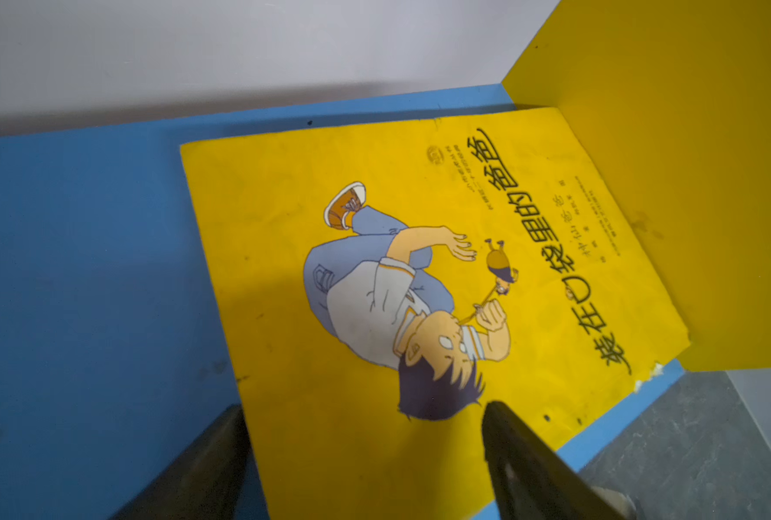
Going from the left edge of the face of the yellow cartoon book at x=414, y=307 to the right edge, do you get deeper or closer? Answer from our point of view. Deeper.
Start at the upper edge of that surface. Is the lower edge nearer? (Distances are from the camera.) Yes.
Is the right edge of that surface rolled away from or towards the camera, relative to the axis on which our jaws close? Away.
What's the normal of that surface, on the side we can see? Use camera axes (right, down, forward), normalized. x=0.34, y=-0.35, z=-0.87
